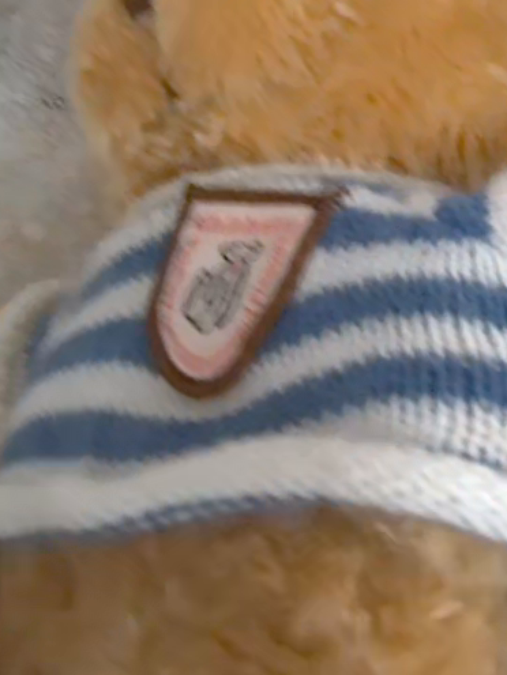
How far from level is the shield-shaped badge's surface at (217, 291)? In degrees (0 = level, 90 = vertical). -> 51 degrees.
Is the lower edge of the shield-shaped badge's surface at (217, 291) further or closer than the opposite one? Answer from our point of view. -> Closer.
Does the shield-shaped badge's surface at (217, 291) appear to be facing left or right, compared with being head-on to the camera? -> Left.
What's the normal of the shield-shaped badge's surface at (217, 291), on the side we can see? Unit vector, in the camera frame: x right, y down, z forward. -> x=-0.57, y=-0.42, z=-0.71
